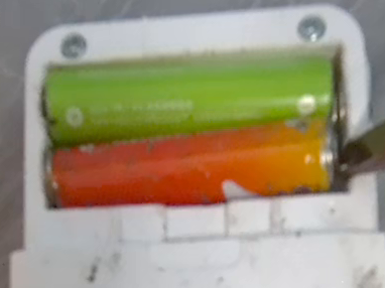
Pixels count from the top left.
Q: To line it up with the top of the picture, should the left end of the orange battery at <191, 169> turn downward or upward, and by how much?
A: Turn it 6 degrees up.
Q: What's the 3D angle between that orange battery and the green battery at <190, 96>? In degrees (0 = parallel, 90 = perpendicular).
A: 2 degrees.
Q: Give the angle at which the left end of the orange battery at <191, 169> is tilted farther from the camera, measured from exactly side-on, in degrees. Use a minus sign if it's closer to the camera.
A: 7
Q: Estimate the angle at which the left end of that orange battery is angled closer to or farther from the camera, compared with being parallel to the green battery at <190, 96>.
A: 2 degrees farther.
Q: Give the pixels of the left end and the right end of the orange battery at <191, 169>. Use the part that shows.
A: <47, 183> and <334, 155>
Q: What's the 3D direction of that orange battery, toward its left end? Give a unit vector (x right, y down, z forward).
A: [-0.99, 0.10, 0.10]
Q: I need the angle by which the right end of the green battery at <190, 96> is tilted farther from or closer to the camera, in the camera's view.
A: 4 degrees closer.
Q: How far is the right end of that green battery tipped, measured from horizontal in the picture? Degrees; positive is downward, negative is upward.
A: -6
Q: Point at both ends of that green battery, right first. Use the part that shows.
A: <336, 81> and <44, 112>
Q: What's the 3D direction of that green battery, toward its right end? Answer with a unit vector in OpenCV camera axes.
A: [0.99, -0.10, -0.07]
